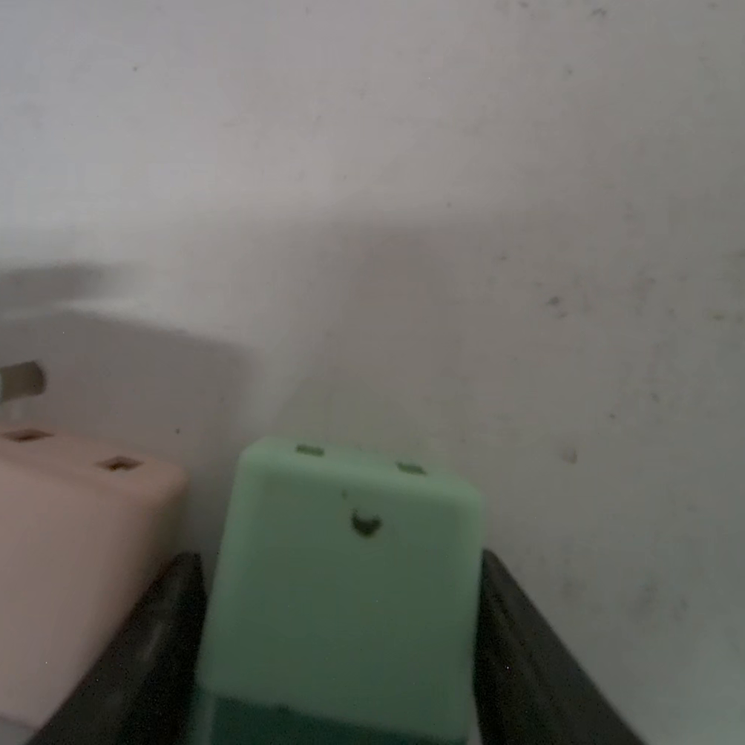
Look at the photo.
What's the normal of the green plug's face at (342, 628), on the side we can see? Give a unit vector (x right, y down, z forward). x=0.10, y=-0.03, z=-0.99
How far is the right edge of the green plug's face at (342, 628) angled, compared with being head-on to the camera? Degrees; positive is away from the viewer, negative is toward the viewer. 2
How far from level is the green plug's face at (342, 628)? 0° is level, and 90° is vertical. 2 degrees.
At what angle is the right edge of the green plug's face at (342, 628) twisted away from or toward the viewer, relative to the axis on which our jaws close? 1 degree away.
